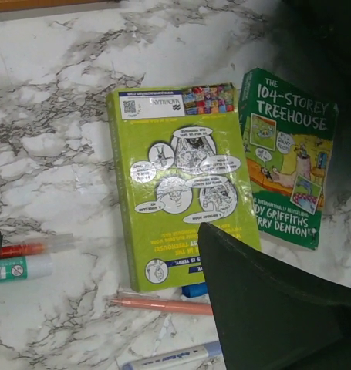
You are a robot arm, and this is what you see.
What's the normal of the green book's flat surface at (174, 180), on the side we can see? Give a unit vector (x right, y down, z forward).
(0.37, -0.13, -0.92)

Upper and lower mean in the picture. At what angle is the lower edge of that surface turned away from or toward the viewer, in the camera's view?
9 deg toward.

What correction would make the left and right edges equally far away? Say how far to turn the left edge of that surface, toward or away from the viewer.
Turn it 22 deg away from the viewer.

